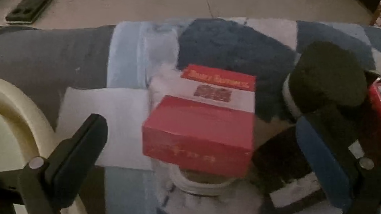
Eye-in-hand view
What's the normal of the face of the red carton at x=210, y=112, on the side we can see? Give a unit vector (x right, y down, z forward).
(0.11, -0.80, -0.59)
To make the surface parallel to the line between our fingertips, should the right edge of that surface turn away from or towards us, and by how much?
turn it 7° towards us
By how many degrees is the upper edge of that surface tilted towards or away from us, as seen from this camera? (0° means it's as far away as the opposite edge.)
53° away
